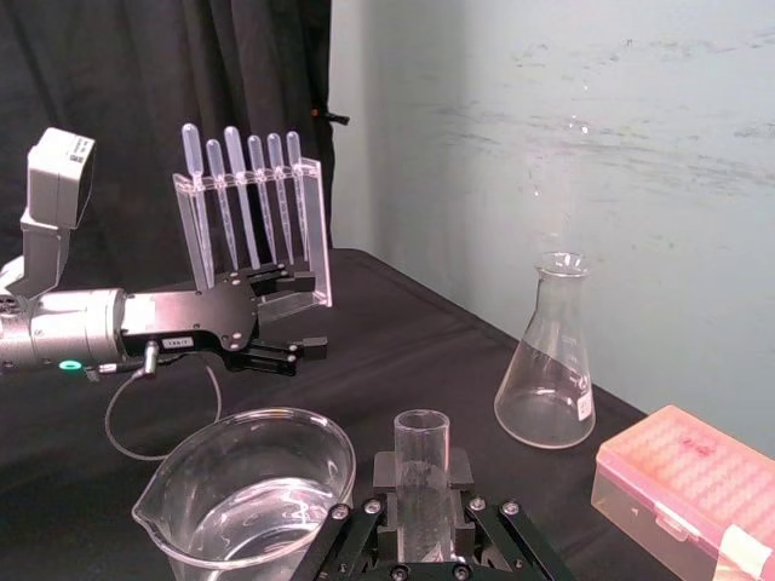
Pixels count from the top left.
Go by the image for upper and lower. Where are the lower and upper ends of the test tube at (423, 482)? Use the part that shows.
(423, 562) and (424, 409)
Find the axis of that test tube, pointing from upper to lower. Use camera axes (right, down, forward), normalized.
x=-0.01, y=1.00, z=-0.07
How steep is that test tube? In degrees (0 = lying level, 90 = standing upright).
62 degrees
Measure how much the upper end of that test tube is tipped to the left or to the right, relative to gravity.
2 degrees to the right
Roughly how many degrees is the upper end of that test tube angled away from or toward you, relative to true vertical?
28 degrees away from me
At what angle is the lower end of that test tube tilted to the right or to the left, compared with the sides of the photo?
0 degrees
